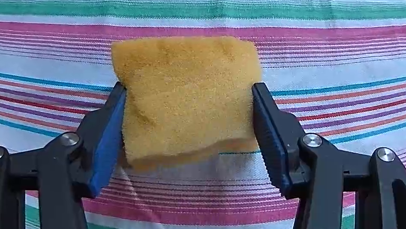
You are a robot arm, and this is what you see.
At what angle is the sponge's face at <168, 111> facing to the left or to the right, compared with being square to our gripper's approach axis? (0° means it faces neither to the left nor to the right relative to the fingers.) to the left by 6 deg
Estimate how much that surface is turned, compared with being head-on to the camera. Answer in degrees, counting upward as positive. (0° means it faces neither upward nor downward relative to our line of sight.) -3
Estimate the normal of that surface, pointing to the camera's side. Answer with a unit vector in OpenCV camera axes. x=-0.03, y=0.07, z=-1.00
